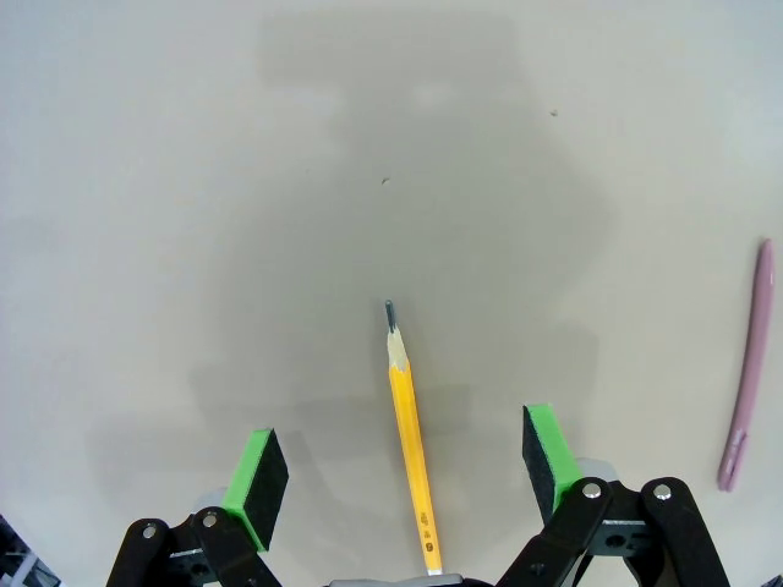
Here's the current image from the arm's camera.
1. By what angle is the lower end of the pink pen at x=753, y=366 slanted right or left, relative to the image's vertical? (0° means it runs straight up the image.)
left by 10°
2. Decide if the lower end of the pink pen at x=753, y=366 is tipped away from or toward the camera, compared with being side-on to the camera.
away
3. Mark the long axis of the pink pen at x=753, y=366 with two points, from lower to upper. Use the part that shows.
x=722, y=490 and x=766, y=238
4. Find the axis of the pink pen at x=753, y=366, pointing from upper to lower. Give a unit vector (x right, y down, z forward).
(0.21, 0.93, 0.32)
